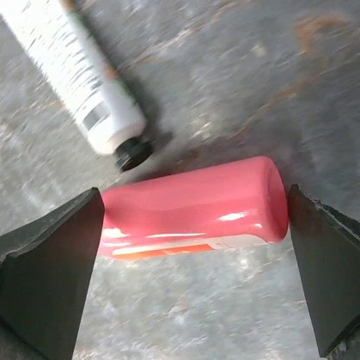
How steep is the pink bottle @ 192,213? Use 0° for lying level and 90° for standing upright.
2 degrees
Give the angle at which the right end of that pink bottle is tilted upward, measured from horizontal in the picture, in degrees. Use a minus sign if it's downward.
9
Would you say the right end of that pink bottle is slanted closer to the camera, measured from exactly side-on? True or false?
True
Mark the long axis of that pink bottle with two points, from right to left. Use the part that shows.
286,198 and 95,228
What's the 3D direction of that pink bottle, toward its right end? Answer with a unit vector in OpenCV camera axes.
(0.87, -0.17, -0.46)
